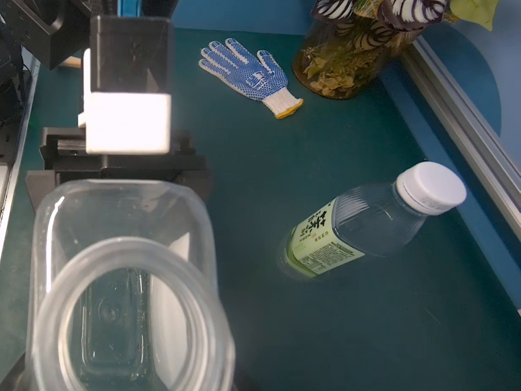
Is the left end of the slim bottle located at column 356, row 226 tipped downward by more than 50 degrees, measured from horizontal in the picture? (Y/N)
N
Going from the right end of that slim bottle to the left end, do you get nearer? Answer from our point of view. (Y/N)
N
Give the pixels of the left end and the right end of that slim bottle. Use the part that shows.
column 280, row 264 and column 456, row 176
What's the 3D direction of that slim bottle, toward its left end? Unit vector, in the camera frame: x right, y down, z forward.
(-0.56, 0.51, 0.66)
